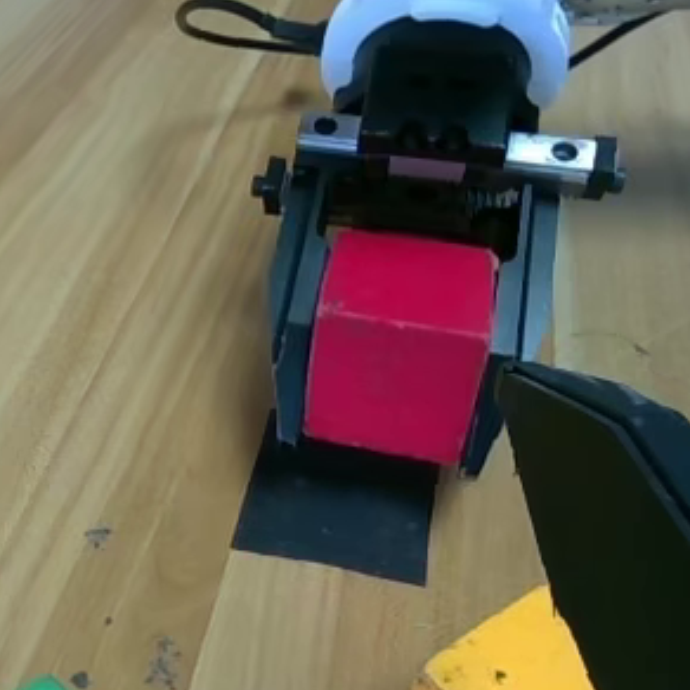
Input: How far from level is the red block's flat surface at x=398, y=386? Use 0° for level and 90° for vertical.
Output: 83 deg
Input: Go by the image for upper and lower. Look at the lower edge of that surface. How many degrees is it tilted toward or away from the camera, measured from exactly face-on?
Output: away by 34 deg
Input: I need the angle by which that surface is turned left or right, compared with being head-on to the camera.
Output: left by 7 deg
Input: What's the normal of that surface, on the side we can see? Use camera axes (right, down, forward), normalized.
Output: x=-0.14, y=0.52, z=-0.84
